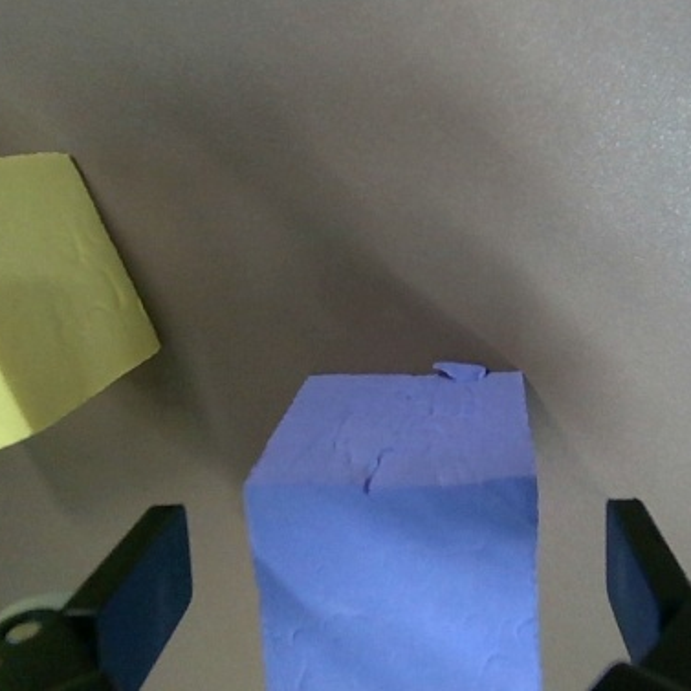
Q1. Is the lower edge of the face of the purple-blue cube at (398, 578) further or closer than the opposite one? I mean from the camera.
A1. Further.

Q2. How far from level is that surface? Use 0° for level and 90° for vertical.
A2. 4 degrees.

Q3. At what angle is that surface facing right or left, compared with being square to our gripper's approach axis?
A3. Left by 3 degrees.

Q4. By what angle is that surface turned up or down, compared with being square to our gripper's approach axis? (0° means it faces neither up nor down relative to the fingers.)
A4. Down by 3 degrees.

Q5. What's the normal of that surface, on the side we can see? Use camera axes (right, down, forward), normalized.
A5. [-0.17, 0.29, -0.94]

